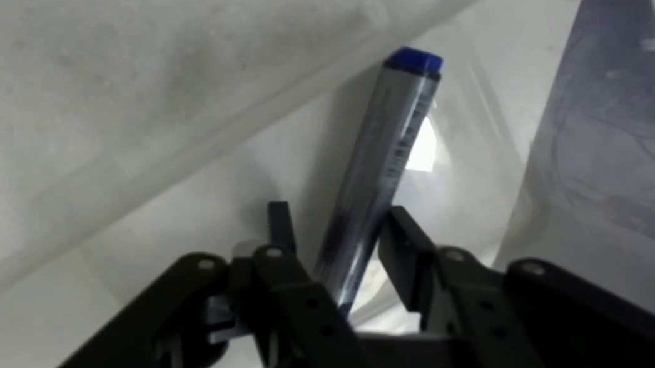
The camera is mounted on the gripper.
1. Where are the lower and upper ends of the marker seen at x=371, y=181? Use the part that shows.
x=325, y=306 and x=419, y=50
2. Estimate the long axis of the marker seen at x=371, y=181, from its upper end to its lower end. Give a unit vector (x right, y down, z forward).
x=-0.30, y=0.91, z=0.28
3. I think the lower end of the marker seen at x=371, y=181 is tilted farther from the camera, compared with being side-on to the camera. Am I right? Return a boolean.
True
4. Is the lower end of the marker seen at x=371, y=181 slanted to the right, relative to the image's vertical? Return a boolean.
False
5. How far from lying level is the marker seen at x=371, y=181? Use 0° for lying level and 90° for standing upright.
3 deg
